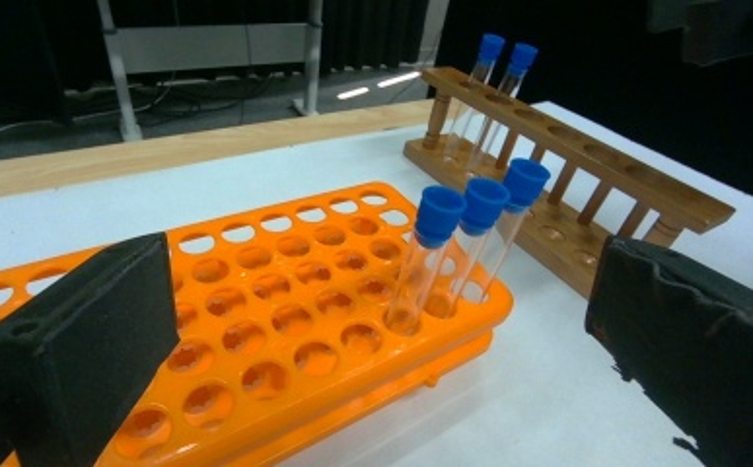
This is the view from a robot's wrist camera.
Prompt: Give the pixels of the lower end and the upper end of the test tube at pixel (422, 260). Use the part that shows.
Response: (396, 333) and (447, 188)

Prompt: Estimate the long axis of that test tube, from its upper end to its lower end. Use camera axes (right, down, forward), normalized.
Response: [-0.17, 0.75, 0.64]

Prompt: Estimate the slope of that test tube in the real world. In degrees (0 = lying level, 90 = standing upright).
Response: 88 degrees

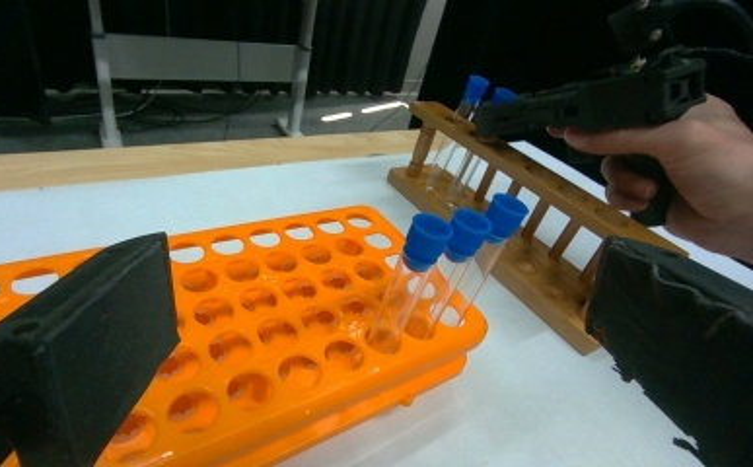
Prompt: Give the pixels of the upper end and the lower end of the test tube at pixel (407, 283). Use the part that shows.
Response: (435, 215) and (378, 351)

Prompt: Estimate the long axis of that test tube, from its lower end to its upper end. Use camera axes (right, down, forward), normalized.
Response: [0.25, -0.78, -0.58]

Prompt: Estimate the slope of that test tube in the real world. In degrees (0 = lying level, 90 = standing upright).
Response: 89 degrees

